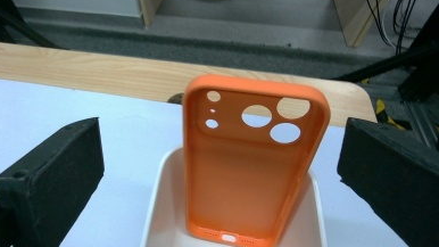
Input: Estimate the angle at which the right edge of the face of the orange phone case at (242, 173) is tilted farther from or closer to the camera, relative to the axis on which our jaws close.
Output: 12 degrees closer
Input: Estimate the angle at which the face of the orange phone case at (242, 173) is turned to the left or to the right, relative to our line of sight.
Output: 6 degrees left
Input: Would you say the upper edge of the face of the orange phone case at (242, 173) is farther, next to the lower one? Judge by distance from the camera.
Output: No
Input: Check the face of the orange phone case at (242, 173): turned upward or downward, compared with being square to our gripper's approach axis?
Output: Down
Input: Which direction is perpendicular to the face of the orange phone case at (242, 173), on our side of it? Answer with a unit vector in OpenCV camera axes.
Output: (-0.13, 0.62, -0.78)
